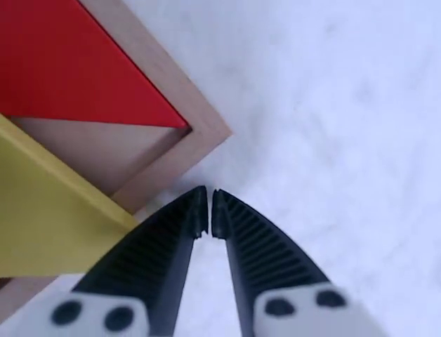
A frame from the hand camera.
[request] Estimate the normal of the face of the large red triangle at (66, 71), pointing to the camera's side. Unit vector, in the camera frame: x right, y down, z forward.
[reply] [0.03, 0.29, -0.96]
